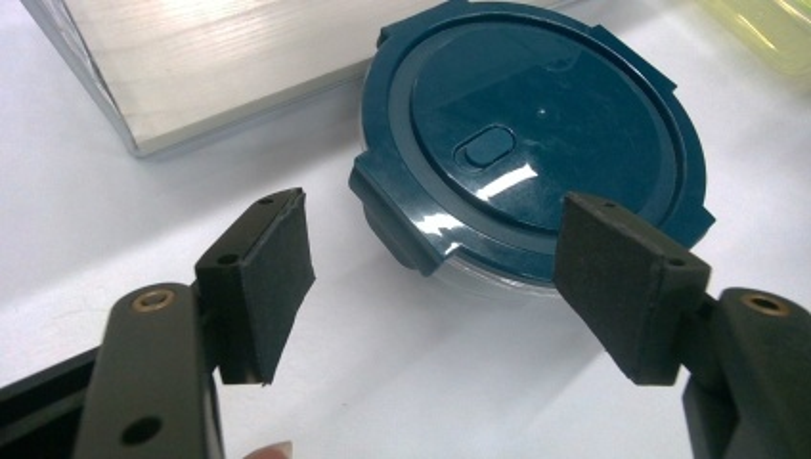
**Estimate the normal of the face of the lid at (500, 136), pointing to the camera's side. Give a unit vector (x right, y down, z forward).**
[0.13, -0.44, -0.89]

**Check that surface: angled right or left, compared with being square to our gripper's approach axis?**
right

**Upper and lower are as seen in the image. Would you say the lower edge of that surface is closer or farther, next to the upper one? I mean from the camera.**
closer

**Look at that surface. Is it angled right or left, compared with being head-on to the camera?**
right

